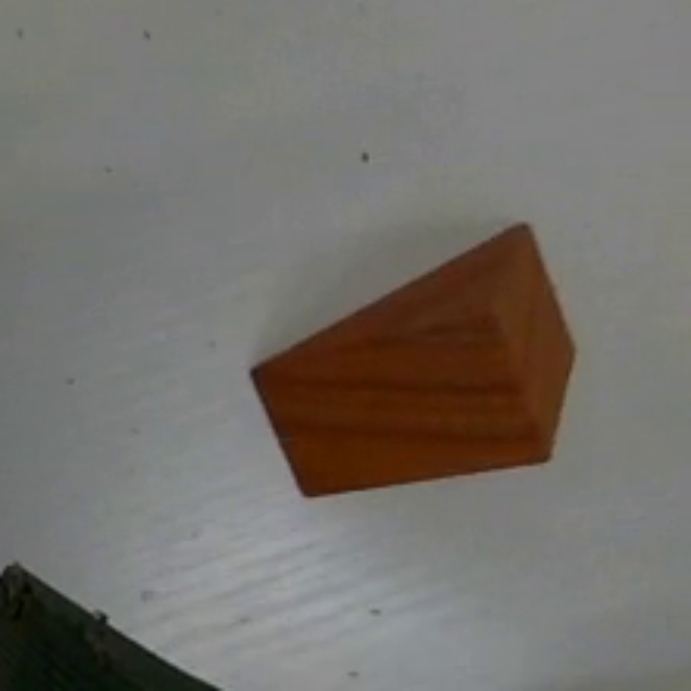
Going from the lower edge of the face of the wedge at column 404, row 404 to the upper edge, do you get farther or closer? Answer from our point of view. closer
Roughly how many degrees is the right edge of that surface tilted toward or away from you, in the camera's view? toward by 10 degrees
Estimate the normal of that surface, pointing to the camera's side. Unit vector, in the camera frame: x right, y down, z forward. x=-0.18, y=0.44, z=-0.88
